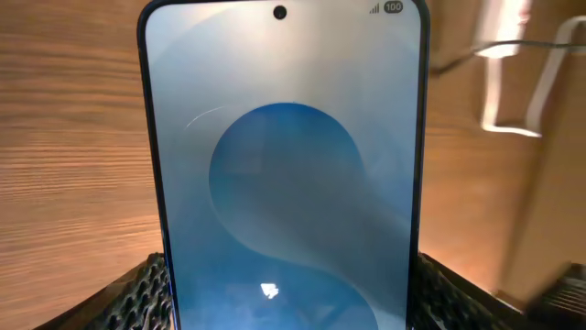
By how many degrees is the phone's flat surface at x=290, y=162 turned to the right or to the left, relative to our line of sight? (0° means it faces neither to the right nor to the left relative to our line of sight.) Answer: Left by 2 degrees.
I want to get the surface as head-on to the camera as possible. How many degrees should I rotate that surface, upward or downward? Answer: Turn it up by 11 degrees.
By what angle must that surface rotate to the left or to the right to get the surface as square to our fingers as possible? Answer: Turn it right by 1 degree.
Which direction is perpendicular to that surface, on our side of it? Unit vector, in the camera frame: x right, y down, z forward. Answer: x=-0.02, y=0.20, z=-0.98
